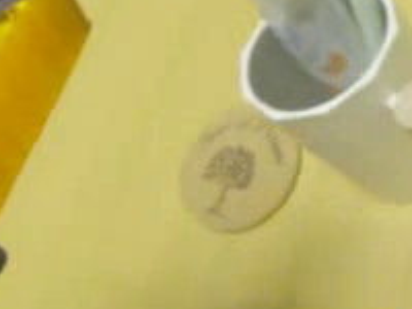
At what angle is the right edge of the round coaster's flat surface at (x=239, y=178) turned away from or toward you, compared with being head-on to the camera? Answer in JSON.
{"direction": "toward", "degrees": 41}

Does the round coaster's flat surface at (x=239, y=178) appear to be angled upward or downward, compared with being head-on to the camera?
up

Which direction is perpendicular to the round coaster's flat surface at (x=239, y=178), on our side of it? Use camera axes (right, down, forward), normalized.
[-0.63, -0.44, -0.65]

